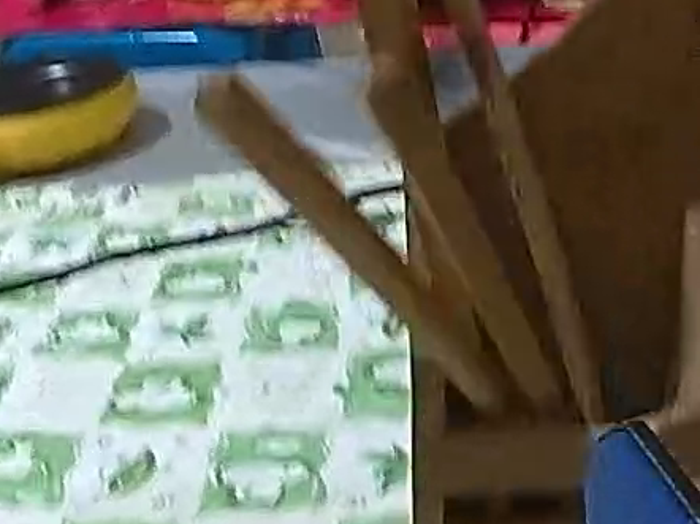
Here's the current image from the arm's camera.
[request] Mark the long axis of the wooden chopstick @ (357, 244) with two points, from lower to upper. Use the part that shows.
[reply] (506, 407) and (206, 81)
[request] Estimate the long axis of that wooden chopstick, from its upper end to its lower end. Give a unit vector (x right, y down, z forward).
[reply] x=0.52, y=0.55, z=0.66
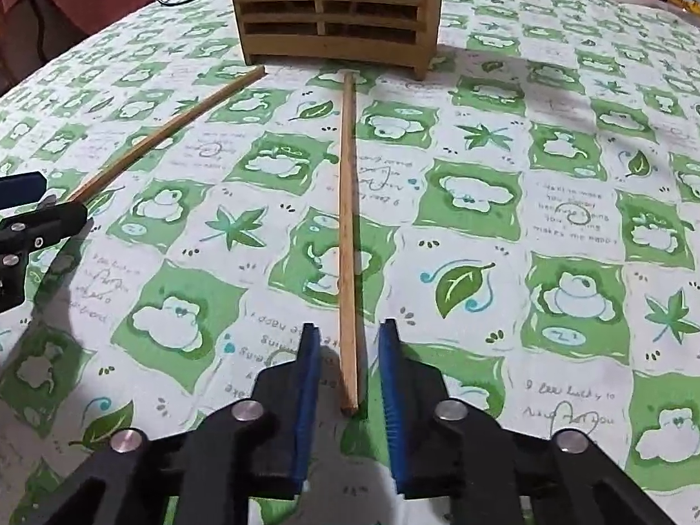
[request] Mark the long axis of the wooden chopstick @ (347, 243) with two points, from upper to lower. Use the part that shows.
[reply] (347, 73) and (348, 413)
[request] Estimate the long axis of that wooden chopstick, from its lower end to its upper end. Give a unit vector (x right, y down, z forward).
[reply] x=-0.01, y=-0.80, z=0.60
